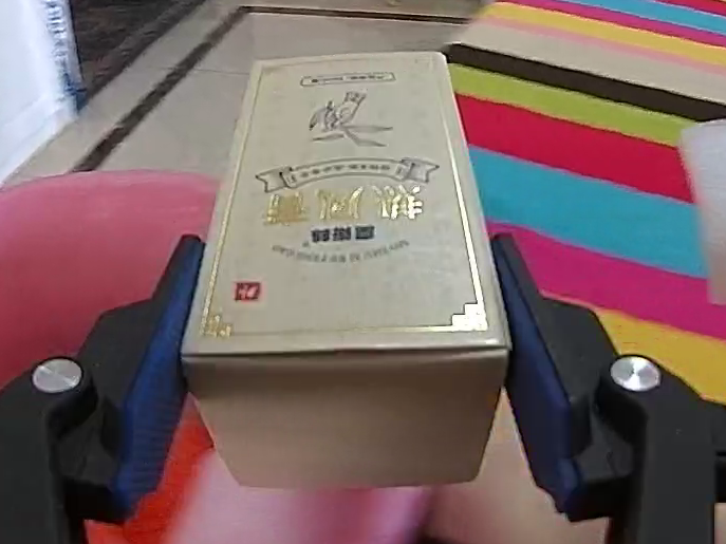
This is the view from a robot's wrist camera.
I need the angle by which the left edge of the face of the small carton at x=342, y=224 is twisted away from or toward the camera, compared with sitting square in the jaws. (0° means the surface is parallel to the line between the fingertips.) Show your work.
Normal (right, down, forward): [-0.04, -0.66, -0.75]
Line between the fingertips: [1.00, 0.00, 0.04]
Result: away by 4°

